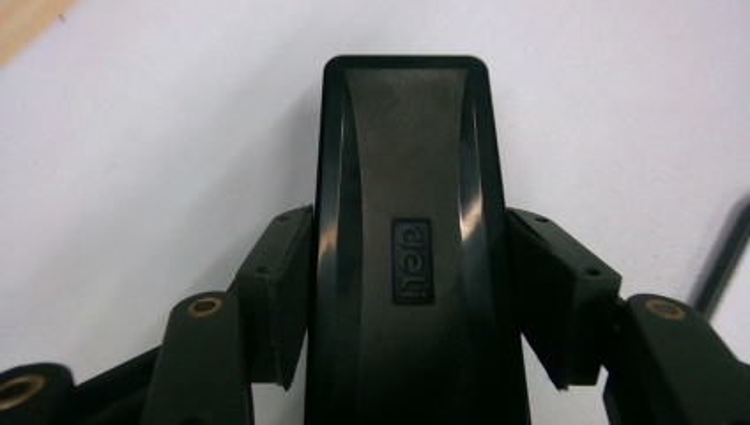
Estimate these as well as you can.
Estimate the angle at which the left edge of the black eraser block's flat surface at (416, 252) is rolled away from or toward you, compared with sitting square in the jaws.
away from me by 1 degree
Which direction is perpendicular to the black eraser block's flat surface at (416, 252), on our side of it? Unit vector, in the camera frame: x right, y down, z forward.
[-0.02, -0.22, -0.98]
